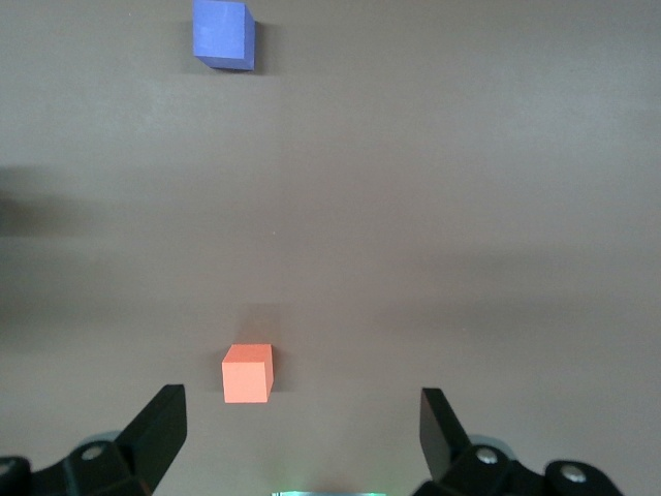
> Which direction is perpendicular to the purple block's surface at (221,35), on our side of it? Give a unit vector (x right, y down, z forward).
x=0.03, y=0.21, z=-0.98
